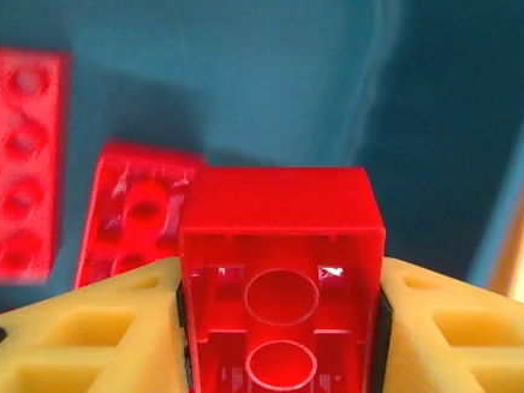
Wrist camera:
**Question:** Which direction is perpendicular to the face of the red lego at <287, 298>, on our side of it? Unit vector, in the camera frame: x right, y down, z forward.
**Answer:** (-0.04, 0.44, -0.90)

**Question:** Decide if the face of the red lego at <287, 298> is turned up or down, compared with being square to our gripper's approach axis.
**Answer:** Up

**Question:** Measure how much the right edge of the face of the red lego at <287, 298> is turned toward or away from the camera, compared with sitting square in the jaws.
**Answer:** 0 deg

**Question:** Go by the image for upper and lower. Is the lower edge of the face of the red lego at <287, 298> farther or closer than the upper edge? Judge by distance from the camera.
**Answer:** Farther

